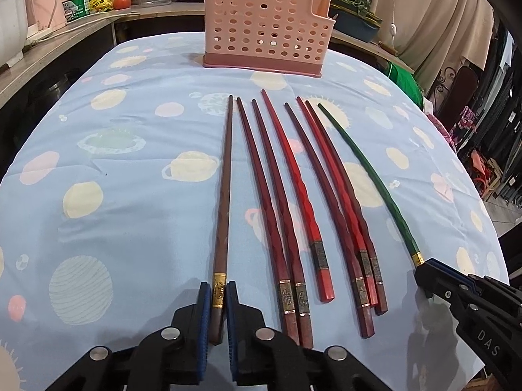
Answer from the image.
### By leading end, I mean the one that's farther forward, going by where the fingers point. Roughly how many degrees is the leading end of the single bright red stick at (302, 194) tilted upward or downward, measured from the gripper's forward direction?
Up by 45 degrees

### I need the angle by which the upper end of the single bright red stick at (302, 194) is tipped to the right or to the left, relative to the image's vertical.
Left by 17 degrees

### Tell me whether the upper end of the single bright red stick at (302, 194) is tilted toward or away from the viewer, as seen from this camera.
Away

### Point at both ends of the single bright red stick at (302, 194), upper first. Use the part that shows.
(262, 90) and (328, 302)

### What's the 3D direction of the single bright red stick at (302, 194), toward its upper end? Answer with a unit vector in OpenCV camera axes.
[-0.15, -0.80, 0.59]

